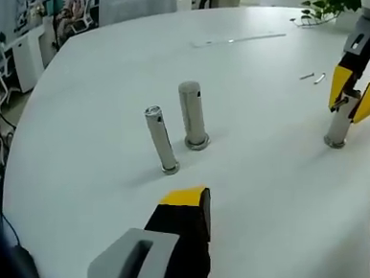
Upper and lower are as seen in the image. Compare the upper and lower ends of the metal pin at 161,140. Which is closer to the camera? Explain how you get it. Ends: upper 150,106; lower 174,173
Axis, lower to upper (right, down, forward): x=-0.17, y=-0.72, z=-0.68
Result: Upper
